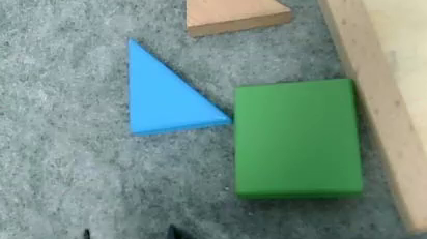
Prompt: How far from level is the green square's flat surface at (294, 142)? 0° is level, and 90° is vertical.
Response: 1 degree

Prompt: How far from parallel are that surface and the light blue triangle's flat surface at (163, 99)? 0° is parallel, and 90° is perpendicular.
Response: 2 degrees

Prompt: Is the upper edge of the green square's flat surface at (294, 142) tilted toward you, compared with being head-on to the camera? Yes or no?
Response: no

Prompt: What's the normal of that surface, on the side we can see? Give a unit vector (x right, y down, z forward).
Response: x=-0.10, y=-0.33, z=-0.94

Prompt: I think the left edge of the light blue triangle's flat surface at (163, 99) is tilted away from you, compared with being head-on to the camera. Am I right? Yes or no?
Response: yes

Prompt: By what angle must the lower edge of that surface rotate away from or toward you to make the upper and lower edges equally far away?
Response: turn it away from me by 21 degrees

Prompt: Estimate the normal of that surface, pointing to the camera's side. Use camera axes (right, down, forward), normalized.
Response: x=-0.07, y=-0.31, z=-0.95

